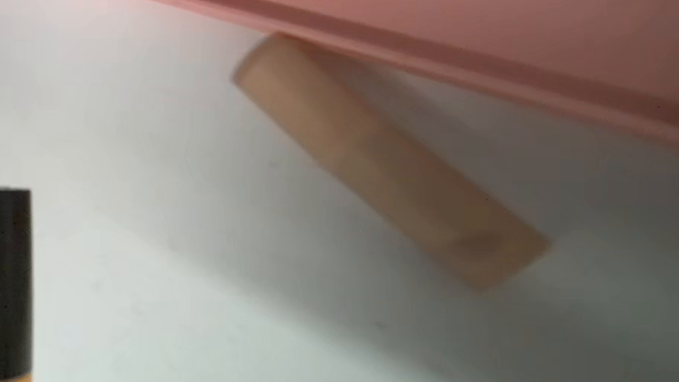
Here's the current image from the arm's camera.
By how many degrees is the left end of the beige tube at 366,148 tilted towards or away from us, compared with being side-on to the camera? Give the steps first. Ends: left 251,51; right 515,273
Axis, right to left (right, down, forward): x=-0.68, y=-0.72, z=0.11
Result: 8 degrees away from us.
